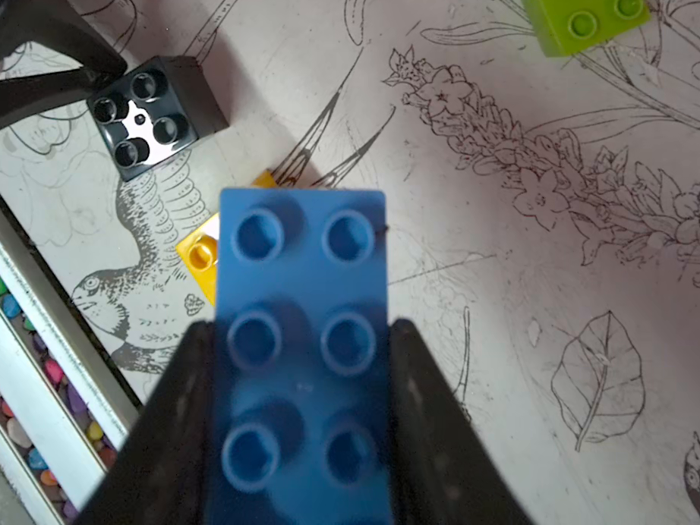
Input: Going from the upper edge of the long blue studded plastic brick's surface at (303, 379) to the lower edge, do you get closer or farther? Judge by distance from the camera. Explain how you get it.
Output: Normal (right, down, forward): (0.13, 0.10, -0.99)
Result: farther
